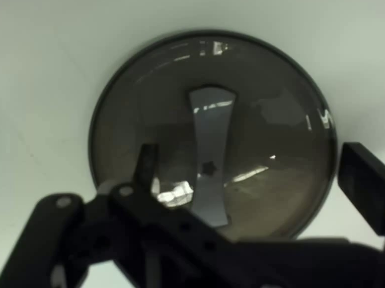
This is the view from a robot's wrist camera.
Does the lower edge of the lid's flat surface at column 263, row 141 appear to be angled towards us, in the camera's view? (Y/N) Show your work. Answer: Normal (right, down, forward): (-0.05, 0.30, -0.95)
Result: N
